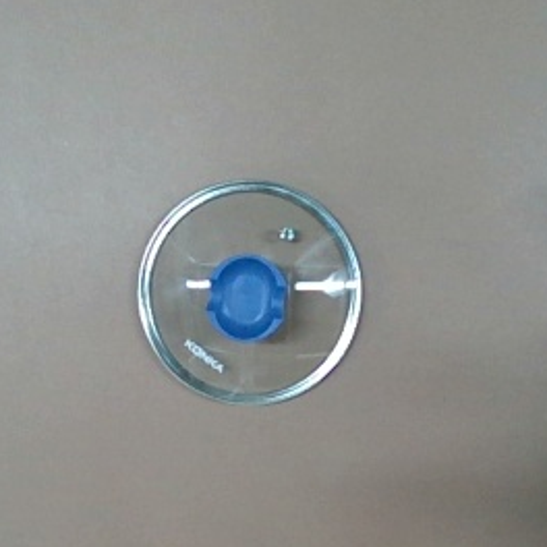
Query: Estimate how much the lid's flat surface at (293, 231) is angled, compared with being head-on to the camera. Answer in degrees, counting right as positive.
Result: 1
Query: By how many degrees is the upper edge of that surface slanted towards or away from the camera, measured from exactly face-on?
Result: 3 degrees away
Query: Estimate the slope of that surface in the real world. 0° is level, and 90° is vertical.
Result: 0 degrees
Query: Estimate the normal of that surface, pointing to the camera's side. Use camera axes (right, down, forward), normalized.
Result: x=0.00, y=-0.01, z=-1.00
